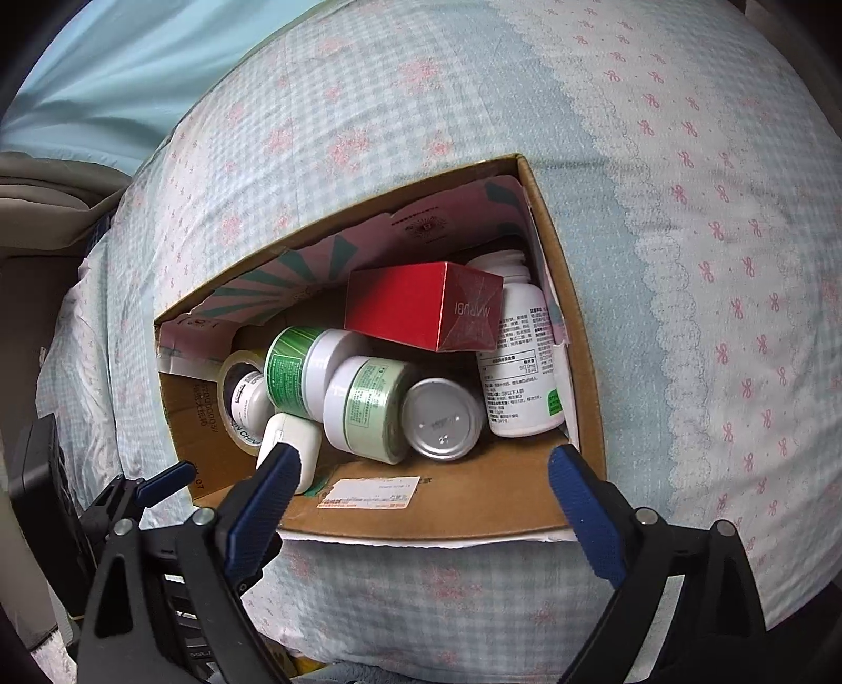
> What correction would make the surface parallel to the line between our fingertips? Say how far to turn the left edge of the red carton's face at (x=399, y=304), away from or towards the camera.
turn it towards the camera by 51 degrees
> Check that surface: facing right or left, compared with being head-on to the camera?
left
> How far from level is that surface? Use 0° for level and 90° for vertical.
31 degrees
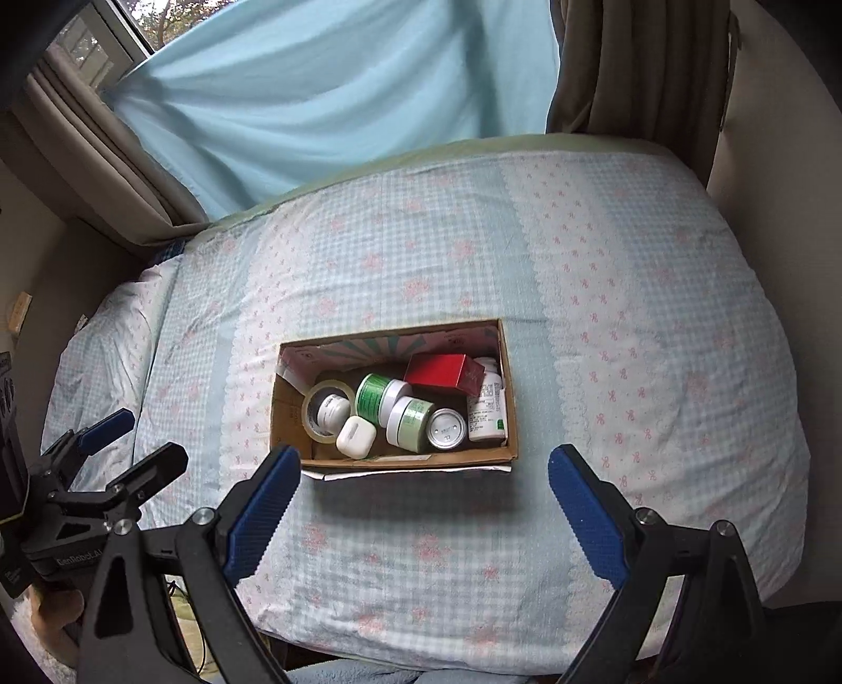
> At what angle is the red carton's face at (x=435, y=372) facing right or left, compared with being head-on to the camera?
left by 46 degrees
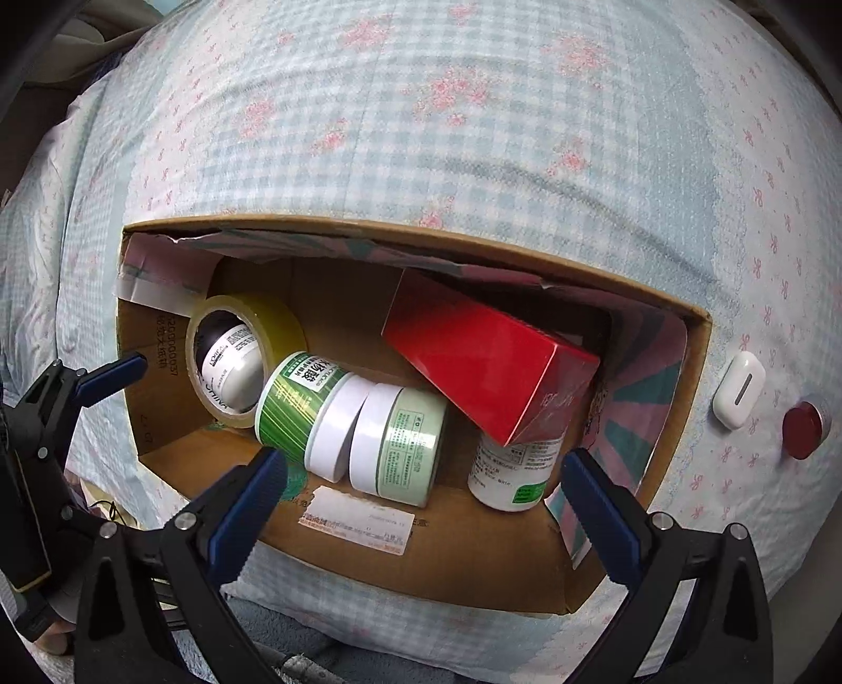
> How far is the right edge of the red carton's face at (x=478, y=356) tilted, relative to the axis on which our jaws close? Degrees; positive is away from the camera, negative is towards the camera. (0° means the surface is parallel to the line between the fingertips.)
-44
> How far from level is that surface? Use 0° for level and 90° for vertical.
37 degrees
